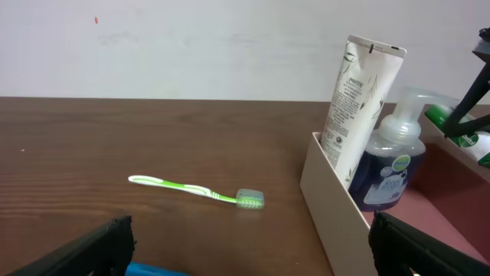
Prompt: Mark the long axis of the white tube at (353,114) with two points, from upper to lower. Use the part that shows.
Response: (376,38) and (332,183)

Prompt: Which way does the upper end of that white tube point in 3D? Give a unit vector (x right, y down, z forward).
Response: [0.12, -0.91, -0.39]

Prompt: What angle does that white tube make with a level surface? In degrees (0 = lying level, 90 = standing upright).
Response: 81 degrees.

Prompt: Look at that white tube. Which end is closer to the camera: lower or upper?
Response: Upper.

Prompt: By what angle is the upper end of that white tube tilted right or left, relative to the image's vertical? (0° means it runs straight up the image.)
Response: Right by 17 degrees.

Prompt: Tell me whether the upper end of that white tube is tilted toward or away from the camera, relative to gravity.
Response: Away.

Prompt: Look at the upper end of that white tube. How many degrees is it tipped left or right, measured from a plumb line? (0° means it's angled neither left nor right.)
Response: Left by 2 degrees.

